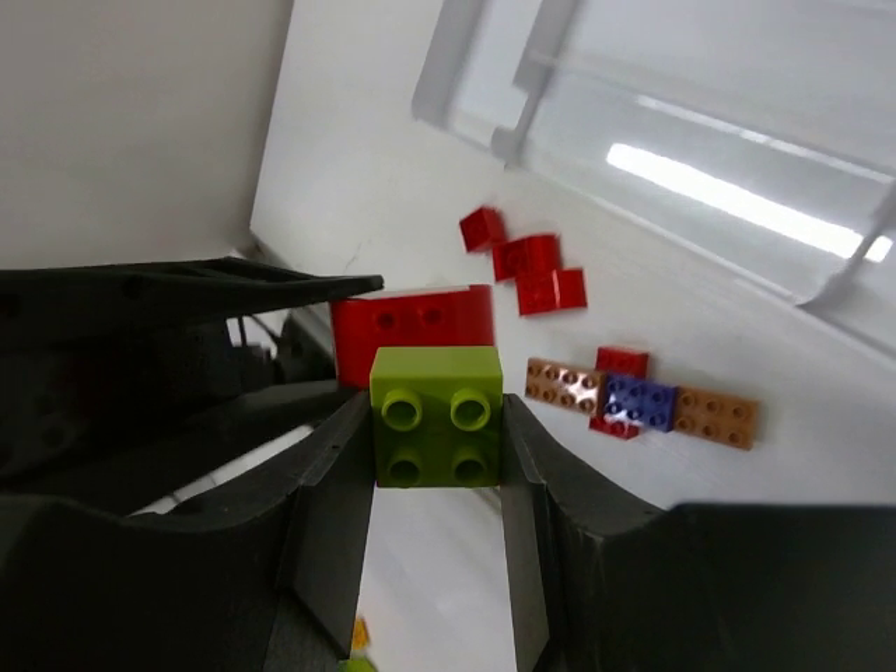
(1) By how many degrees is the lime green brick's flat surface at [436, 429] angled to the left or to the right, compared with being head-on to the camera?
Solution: To the left by 3°
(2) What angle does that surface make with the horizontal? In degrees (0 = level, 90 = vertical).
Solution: 45°
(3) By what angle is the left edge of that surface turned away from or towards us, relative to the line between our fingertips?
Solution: 0°
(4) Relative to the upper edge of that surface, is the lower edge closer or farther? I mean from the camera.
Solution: Farther
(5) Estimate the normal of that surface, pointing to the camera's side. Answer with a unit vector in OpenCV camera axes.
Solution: x=-0.03, y=0.26, z=-0.97
